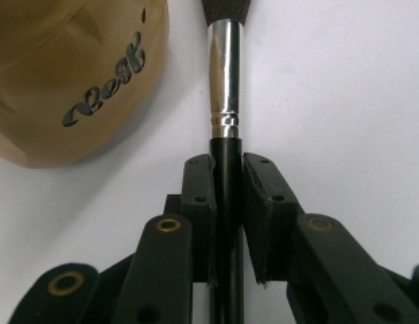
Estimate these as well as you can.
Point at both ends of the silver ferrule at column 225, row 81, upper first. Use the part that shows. column 225, row 19 and column 224, row 137
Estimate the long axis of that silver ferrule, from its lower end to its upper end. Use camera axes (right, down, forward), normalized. [0.02, -0.99, 0.13]
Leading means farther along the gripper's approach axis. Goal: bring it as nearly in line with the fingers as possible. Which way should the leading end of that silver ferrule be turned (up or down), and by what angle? Turn it down by 65°.
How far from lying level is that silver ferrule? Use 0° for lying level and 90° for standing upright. 3°.
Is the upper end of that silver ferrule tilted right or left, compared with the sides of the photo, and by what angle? Right by 1°.
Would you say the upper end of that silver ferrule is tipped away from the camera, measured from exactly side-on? Yes.
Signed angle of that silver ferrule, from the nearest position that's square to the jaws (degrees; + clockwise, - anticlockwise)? 2
